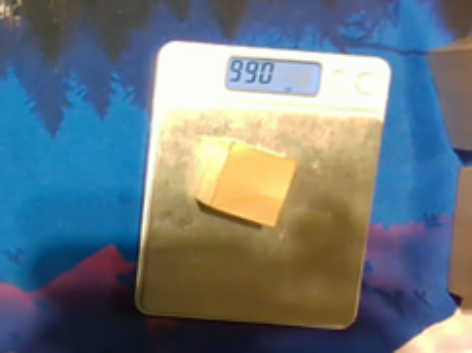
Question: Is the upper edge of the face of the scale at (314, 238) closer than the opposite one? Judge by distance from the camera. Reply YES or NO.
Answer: YES

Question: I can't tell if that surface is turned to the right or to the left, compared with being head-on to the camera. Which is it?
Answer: Right

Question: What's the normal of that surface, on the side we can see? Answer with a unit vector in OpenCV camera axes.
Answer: [0.23, 0.09, -0.97]

